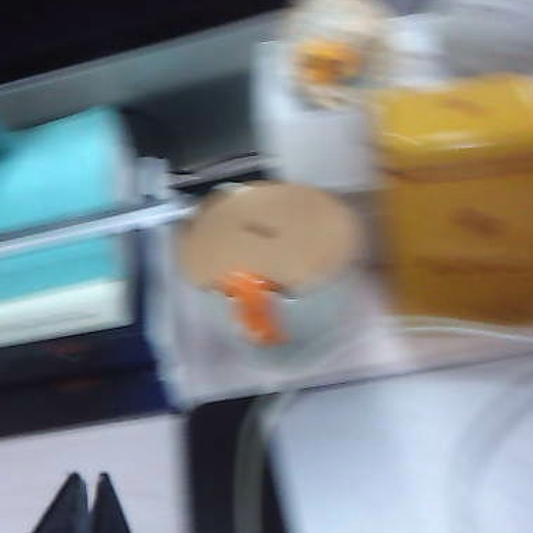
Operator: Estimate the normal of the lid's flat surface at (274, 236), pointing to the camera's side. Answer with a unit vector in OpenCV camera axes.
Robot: (-0.13, -0.71, -0.69)
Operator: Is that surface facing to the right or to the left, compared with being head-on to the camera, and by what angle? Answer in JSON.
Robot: {"direction": "left", "degrees": 10}
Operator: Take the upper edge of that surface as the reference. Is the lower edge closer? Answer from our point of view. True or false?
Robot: True.
